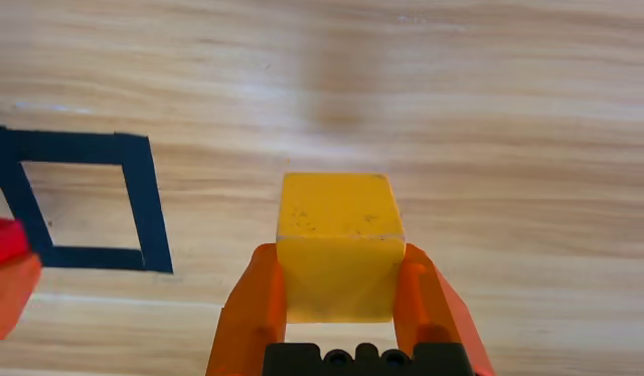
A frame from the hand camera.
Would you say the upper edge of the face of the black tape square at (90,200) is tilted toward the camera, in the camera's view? Yes.
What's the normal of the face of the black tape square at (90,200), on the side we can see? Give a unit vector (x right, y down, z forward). (-0.02, 0.45, -0.89)
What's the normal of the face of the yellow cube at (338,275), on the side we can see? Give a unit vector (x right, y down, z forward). (0.02, 0.46, -0.89)
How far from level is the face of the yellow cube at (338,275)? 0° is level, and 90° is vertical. 3 deg.
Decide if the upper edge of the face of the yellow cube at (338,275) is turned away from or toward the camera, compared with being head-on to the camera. Toward.
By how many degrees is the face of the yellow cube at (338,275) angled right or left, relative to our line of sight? Right by 4 deg.
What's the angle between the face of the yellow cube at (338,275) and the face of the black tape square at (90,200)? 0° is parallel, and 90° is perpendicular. 3 deg.
